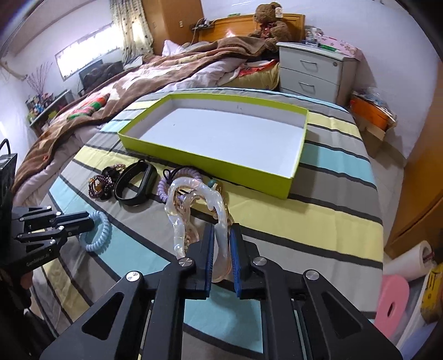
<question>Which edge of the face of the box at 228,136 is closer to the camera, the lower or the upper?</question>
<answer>lower</answer>
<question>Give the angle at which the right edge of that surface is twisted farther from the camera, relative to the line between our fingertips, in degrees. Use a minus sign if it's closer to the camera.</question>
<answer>-7</answer>
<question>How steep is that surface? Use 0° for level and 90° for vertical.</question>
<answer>1 degree</answer>
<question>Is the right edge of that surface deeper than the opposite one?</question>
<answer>no</answer>
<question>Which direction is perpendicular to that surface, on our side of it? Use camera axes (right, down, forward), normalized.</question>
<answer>(-0.12, -0.63, -0.77)</answer>
